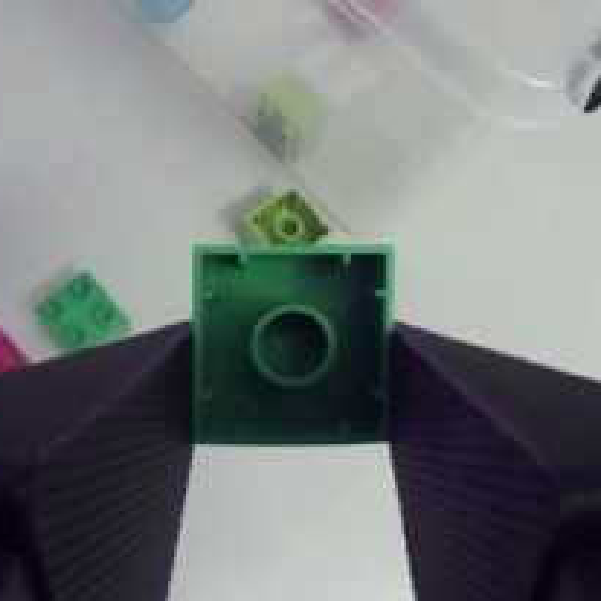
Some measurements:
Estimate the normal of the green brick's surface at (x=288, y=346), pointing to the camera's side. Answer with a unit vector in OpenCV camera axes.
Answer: x=0.07, y=0.00, z=-1.00
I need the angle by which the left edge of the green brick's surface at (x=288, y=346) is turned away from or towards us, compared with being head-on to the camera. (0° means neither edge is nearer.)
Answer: 3 degrees towards
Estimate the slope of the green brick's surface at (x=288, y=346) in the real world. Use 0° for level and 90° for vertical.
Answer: 19 degrees
